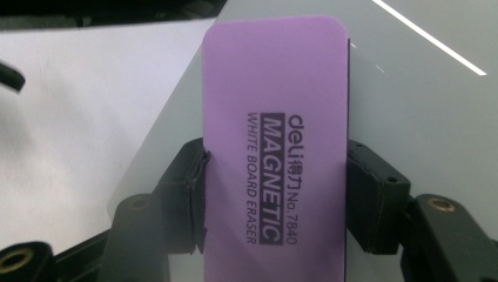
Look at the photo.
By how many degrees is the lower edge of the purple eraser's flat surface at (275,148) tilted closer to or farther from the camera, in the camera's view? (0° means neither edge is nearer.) 3° farther.
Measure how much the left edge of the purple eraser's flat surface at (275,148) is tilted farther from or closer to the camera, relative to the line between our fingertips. 9° farther.
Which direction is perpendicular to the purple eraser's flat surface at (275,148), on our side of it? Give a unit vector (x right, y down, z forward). [-0.16, 0.02, -0.99]
